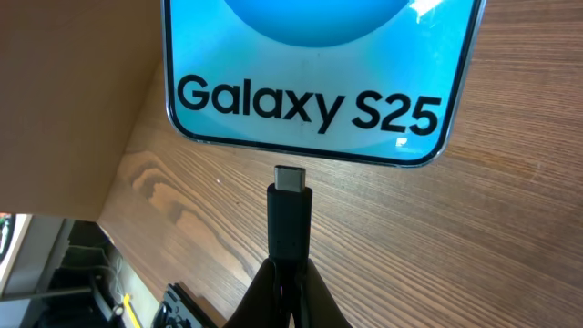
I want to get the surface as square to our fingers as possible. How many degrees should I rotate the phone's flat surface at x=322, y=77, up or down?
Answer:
Turn it down by 8 deg
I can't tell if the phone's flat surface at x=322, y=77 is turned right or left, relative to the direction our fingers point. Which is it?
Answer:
Left
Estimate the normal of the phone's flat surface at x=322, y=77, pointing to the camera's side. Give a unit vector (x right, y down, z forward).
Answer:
x=-0.17, y=0.29, z=-0.94
